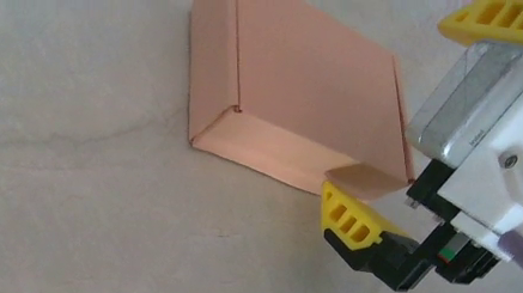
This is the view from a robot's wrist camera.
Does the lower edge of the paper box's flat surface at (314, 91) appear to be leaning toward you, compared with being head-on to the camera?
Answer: Yes
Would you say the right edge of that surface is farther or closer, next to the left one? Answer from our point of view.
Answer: Farther
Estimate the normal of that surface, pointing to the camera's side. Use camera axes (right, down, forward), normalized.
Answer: [0.64, -0.43, -0.64]
